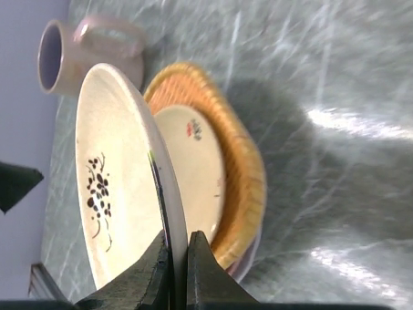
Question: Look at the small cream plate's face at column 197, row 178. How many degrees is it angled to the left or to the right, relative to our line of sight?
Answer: Left by 51 degrees

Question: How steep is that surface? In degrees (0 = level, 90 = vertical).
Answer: 5 degrees

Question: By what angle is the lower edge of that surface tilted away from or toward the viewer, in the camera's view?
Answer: Toward by 8 degrees

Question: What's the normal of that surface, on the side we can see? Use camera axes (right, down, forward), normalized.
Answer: [-0.76, -0.13, -0.64]

